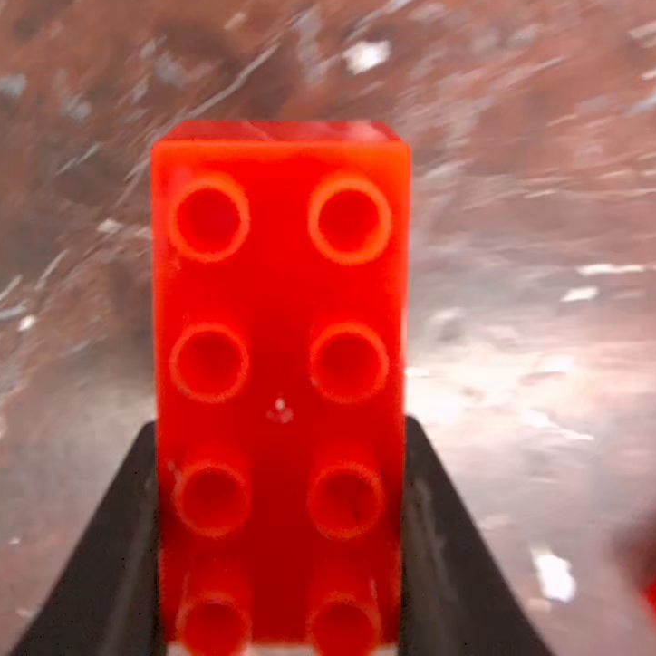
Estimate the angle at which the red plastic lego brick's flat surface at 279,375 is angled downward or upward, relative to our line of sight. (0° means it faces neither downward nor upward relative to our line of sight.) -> 27 degrees down
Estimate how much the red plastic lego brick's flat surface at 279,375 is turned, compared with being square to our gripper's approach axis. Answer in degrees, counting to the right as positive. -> -2
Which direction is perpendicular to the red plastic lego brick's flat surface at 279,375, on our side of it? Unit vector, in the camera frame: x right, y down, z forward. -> x=0.06, y=0.40, z=-0.92
